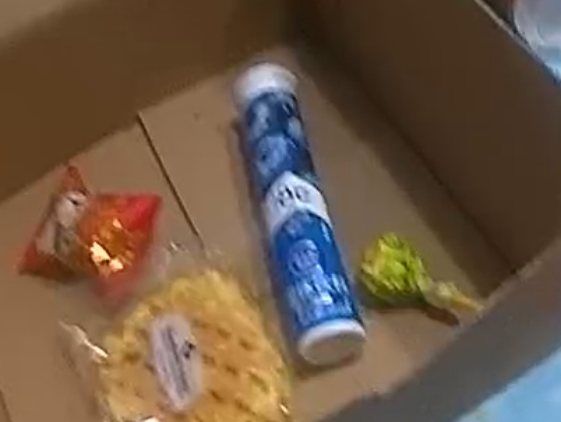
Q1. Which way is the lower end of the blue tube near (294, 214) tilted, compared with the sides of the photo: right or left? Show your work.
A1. Ends: lower (338, 363); upper (257, 64)
Result: Right.

